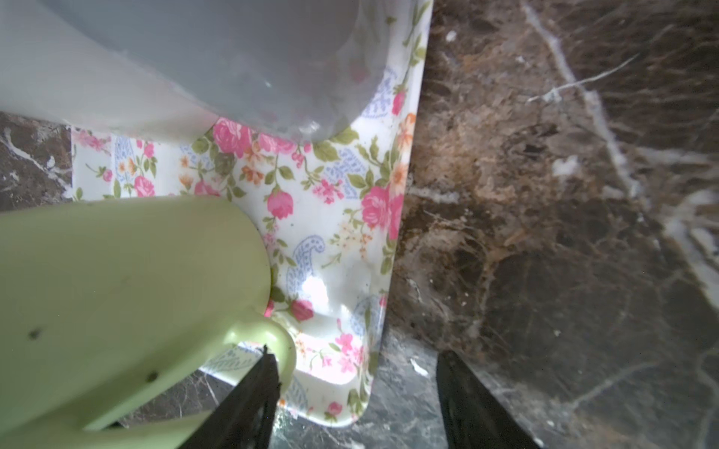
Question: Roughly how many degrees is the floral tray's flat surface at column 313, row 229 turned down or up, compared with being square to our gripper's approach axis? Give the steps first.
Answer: Normal (right, down, forward): (-0.30, 0.11, -0.95)
Fingers: (-0.01, -0.46, 0.89)
Result: 20 degrees up.

